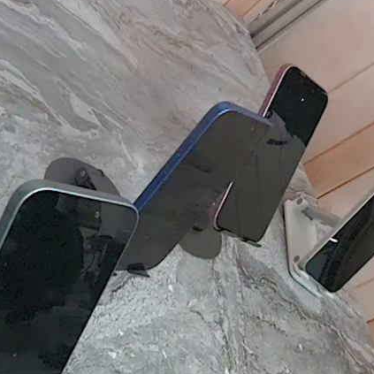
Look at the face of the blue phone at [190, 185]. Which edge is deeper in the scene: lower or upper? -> the lower edge
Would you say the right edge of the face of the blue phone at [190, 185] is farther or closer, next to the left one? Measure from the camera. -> farther
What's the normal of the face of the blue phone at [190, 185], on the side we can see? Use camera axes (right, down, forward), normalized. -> (0.51, 0.72, -0.47)
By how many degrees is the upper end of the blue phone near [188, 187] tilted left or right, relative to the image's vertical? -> 36° right
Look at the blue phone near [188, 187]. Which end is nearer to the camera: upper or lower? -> the upper end
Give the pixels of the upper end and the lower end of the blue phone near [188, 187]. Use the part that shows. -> [249, 104] and [126, 272]
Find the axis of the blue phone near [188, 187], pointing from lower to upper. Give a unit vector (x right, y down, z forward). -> (0.54, -0.70, -0.46)
